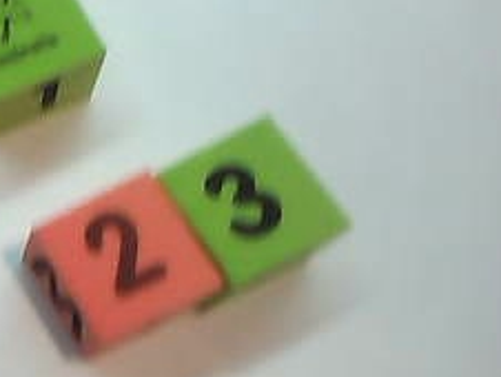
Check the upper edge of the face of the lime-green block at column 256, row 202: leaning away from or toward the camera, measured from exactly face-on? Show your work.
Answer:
Normal (right, down, forward): (0.29, -0.27, -0.92)
Result: away from the camera
